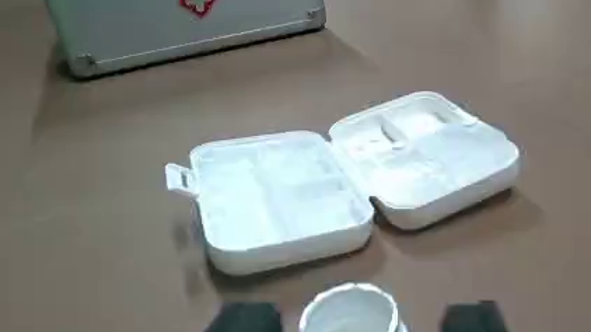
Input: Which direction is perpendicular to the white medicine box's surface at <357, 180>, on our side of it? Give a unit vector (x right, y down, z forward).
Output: (-0.22, -0.86, -0.46)
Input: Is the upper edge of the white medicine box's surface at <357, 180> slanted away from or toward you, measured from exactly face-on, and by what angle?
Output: Away by 59 degrees.
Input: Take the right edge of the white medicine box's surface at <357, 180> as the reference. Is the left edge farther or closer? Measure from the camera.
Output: Farther.
